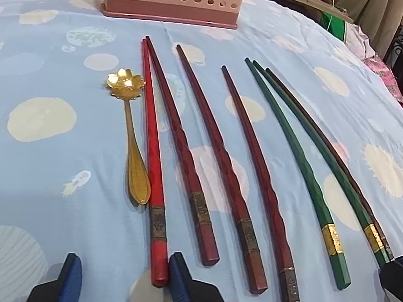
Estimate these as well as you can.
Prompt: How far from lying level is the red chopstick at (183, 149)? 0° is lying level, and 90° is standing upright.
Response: 0 degrees

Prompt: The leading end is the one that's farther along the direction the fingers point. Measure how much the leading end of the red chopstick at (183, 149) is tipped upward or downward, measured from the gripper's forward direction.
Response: 38 degrees upward

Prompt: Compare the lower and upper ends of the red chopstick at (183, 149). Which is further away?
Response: The upper end

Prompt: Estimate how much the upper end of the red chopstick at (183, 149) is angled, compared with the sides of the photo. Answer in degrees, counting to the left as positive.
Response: 16

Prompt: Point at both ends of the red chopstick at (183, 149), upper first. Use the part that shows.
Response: (146, 36) and (212, 265)

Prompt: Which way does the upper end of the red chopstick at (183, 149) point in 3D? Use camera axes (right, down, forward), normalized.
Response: [-0.24, -0.73, 0.64]

